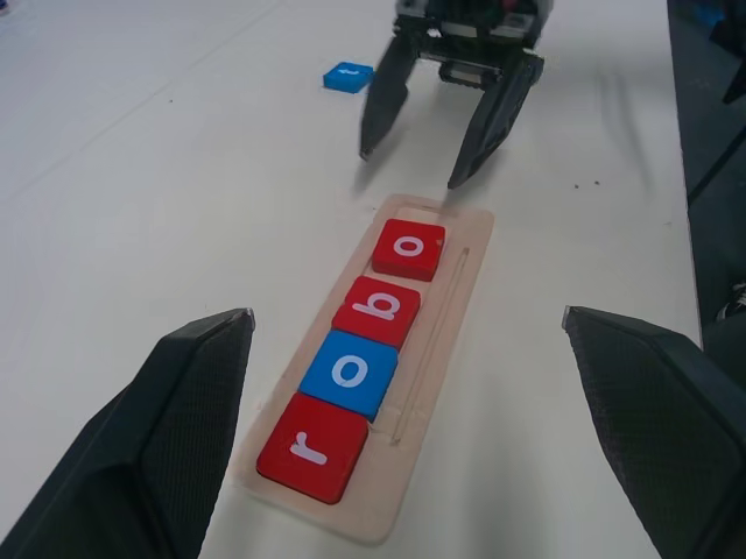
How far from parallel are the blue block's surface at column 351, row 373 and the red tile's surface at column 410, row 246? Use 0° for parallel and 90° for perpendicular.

1°

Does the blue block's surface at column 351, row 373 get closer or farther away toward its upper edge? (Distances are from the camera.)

farther away

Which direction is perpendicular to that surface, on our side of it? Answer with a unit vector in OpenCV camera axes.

x=-0.05, y=-0.67, z=-0.74

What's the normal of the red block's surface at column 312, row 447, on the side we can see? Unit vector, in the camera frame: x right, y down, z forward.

x=-0.05, y=-0.65, z=-0.76

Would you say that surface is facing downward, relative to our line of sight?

no

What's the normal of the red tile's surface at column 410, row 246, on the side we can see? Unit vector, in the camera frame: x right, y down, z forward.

x=-0.06, y=-0.66, z=-0.75

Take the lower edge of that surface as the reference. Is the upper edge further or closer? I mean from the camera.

further

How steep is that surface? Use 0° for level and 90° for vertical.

1°

